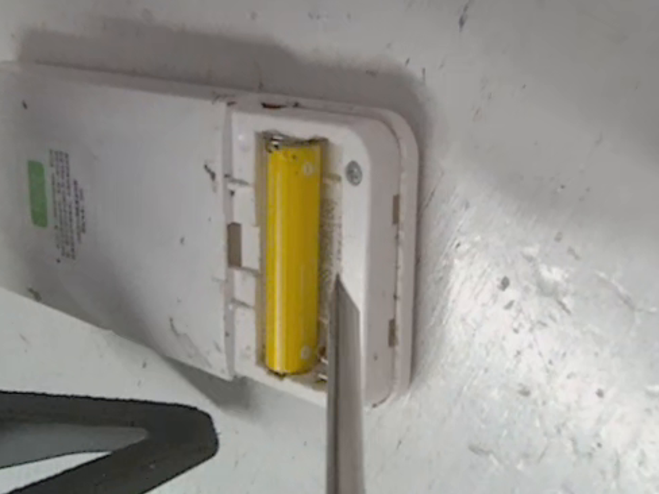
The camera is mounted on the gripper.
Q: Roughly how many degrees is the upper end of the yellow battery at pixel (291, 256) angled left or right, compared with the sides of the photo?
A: 0 deg.
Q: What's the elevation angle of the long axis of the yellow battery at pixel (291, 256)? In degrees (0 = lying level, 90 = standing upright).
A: 0 deg.
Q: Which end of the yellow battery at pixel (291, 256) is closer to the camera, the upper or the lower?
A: Upper.
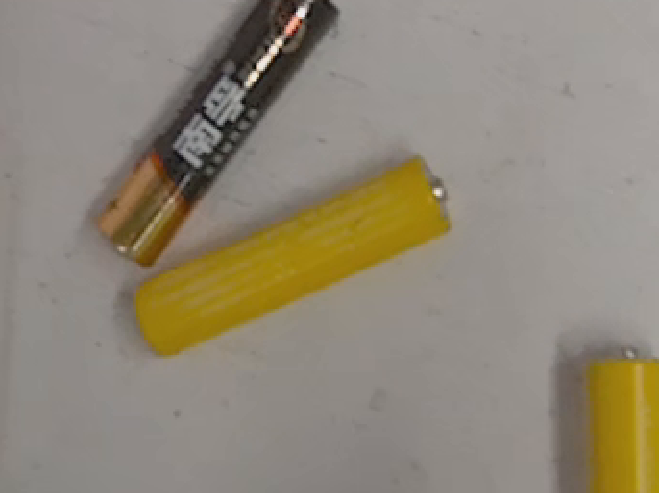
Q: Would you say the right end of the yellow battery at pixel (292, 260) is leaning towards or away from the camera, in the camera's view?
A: Towards.
